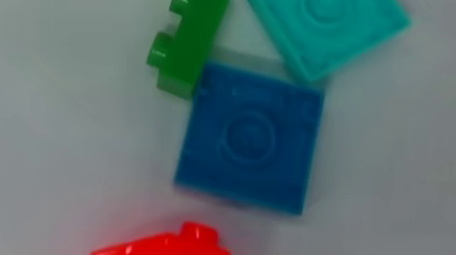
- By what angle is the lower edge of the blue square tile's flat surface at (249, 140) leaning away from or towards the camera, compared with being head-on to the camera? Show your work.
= Normal (right, down, forward): x=0.17, y=-0.19, z=-0.97
Result: Towards the camera by 10 deg.
